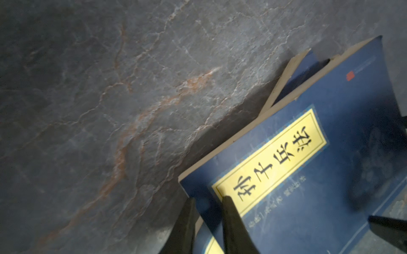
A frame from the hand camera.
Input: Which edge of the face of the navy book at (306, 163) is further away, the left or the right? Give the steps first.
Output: Normal (right, down, forward): [0.18, 0.03, -0.98]
Result: Right
